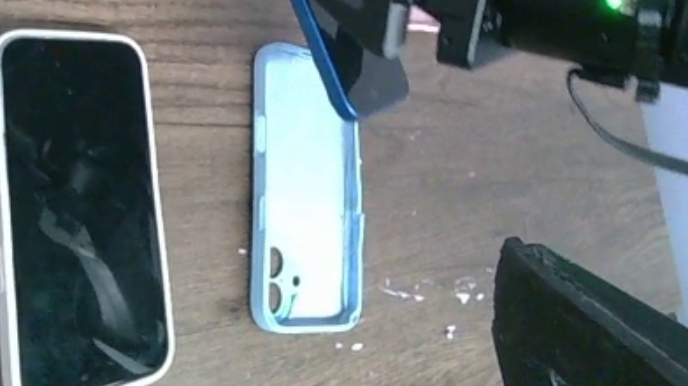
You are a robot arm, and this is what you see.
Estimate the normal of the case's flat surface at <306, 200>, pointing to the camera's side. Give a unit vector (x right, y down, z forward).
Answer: x=0.75, y=-0.07, z=-0.66
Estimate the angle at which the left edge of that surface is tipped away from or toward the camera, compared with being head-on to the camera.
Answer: 45° toward
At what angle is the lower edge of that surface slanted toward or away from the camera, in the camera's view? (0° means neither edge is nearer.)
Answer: 4° toward
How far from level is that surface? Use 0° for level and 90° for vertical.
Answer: 1°
